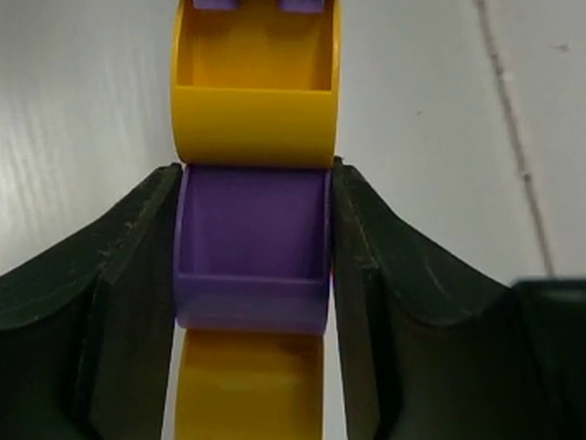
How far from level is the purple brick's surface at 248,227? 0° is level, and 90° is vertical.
20 degrees

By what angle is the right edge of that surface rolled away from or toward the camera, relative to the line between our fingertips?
0 degrees

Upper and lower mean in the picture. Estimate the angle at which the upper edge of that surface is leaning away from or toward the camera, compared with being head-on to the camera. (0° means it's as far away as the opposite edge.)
toward by 6 degrees

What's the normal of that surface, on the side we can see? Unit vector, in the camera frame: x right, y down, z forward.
[0.02, 0.10, -0.99]

